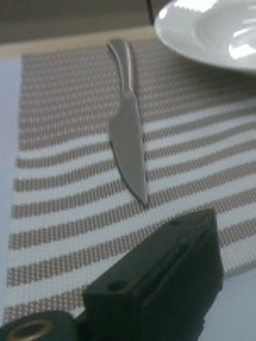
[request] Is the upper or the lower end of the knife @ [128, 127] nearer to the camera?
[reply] Lower.
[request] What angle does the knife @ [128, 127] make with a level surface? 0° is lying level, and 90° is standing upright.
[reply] 0 deg.
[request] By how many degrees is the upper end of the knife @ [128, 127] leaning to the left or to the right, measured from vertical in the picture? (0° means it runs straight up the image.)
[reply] 3 deg left.
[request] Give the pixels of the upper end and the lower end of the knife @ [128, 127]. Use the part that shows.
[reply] [124, 41] and [132, 207]
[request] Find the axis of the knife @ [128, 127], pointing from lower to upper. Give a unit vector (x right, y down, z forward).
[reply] [-0.01, -0.62, 0.78]
